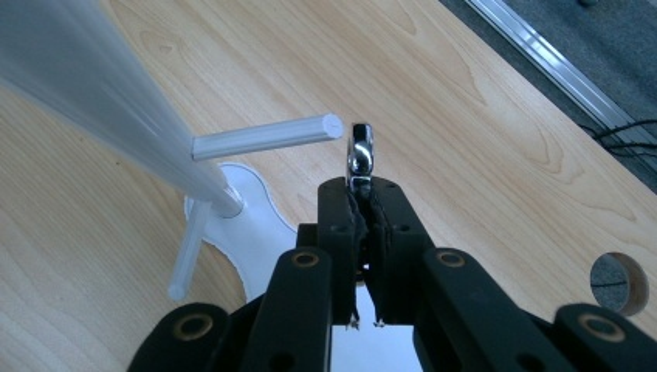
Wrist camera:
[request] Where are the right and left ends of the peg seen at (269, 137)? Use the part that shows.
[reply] (342, 124) and (191, 150)
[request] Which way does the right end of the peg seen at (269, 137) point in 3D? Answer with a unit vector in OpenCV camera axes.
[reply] [0.89, -0.07, -0.45]
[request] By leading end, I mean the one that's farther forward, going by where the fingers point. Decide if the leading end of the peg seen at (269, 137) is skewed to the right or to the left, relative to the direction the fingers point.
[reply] Left.
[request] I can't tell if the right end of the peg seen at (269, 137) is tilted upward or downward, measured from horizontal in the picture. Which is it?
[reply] Up.
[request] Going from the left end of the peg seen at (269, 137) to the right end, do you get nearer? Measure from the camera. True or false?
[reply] True.
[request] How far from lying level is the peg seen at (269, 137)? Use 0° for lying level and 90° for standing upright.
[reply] 33 deg.
